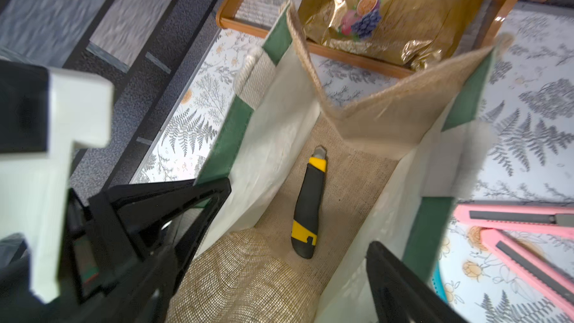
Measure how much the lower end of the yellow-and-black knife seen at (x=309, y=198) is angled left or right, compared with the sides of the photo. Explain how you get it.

Ends: lower (x=298, y=255); upper (x=320, y=145)
Result: 11° left.

